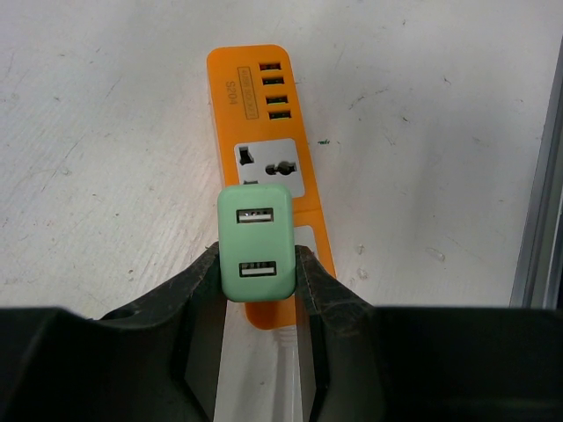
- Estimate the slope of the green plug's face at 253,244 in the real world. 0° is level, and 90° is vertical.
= 10 degrees
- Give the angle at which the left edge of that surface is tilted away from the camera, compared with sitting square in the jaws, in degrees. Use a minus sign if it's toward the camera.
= -5
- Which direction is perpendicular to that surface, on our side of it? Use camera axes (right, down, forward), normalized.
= x=0.09, y=-0.10, z=-0.99
